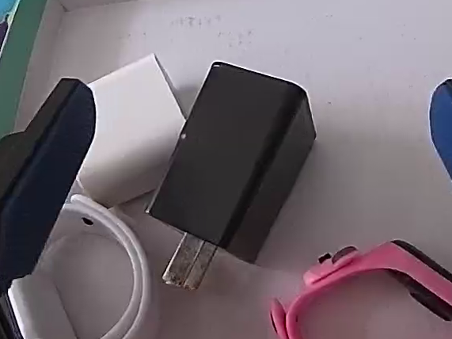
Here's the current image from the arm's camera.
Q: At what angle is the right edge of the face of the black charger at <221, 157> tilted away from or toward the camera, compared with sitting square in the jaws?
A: Toward by 12°
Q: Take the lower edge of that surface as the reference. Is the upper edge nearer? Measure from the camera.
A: No
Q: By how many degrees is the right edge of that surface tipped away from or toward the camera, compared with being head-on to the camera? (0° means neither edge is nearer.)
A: Toward by 16°
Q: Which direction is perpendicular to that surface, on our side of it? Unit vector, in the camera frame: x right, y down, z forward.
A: (-0.26, -0.24, -0.93)
